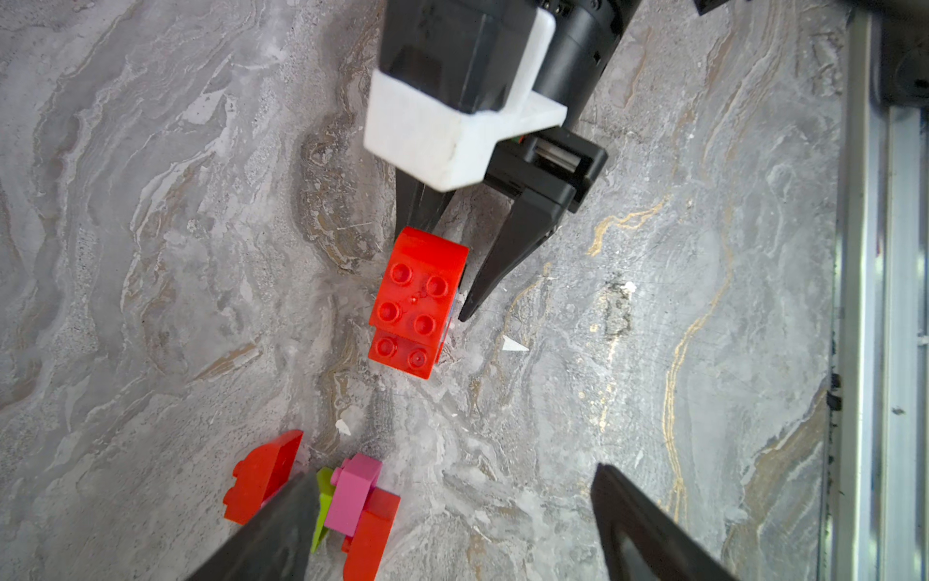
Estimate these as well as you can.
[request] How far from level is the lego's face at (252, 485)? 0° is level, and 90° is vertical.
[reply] 1°
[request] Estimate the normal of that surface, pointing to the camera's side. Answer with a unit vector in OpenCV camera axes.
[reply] (0.00, -0.13, -0.99)
